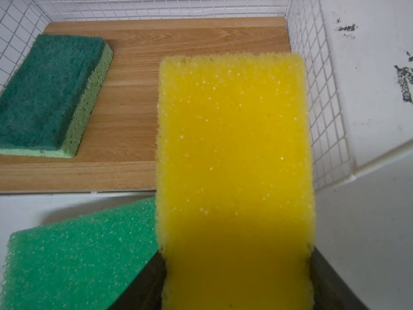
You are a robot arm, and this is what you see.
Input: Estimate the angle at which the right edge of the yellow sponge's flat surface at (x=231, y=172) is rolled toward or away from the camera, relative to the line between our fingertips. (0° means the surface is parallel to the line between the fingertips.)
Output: 2° toward
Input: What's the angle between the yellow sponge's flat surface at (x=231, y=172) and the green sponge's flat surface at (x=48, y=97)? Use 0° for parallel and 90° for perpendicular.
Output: 15°
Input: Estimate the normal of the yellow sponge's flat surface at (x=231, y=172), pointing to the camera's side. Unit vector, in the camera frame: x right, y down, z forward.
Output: [-0.18, -0.05, -0.98]
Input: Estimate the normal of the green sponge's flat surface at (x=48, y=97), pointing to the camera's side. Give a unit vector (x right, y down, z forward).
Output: [-0.17, -0.31, -0.94]
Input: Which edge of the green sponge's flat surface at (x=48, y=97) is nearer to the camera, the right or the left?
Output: right
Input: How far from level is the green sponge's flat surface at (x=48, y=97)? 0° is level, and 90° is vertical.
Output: 0°
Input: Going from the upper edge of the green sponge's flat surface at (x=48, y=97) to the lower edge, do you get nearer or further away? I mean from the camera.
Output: nearer
